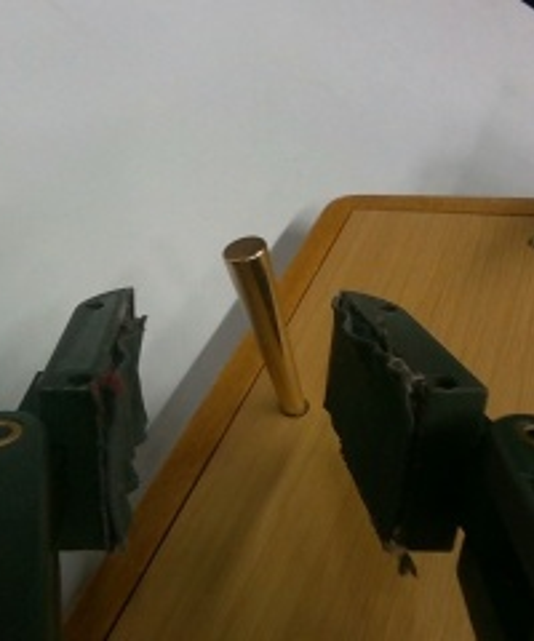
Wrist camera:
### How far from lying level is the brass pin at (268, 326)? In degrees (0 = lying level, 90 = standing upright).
48 degrees

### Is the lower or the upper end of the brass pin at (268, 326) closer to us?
The upper end

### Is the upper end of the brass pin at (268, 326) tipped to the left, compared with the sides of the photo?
Yep

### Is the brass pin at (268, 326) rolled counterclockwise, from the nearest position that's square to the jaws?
Yep

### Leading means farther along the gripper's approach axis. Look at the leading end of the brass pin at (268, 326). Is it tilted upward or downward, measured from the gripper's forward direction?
Downward

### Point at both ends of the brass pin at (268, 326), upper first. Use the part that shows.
(241, 238) and (296, 417)

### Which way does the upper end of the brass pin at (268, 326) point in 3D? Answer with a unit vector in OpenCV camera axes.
[-0.22, -0.73, -0.65]

